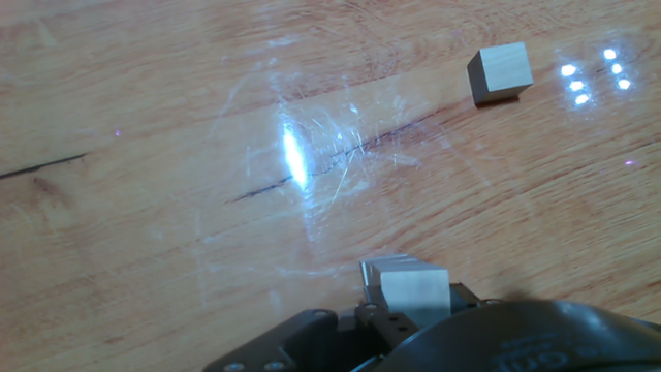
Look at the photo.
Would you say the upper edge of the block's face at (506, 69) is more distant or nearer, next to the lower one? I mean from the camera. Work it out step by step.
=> Normal (right, down, forward): [-0.01, -0.08, -1.00]
Result: more distant
